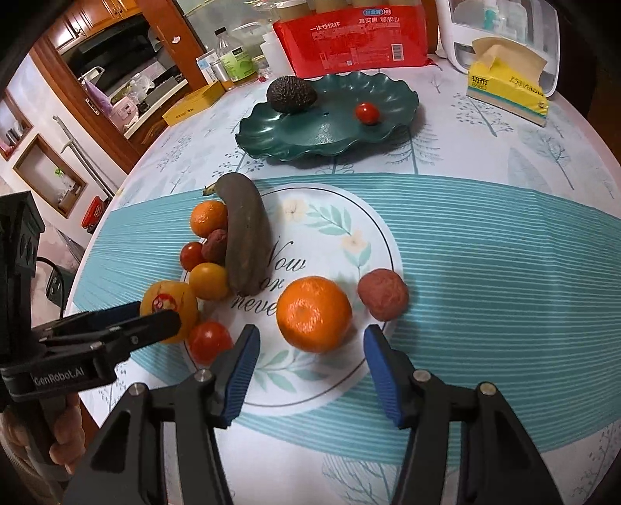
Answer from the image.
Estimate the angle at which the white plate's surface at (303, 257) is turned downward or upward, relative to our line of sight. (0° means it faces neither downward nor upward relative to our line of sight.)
up by 29°
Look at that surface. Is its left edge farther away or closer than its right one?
farther away
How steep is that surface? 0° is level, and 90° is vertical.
0°
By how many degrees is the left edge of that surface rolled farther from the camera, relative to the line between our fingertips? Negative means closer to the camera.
16
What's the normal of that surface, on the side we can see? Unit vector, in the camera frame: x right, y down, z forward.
(-0.28, -0.48, -0.83)
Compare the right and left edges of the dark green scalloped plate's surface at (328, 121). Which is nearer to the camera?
right
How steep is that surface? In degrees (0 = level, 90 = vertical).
2°
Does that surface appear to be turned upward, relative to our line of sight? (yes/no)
yes
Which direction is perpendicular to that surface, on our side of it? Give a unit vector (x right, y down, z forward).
(-0.30, -0.46, -0.84)
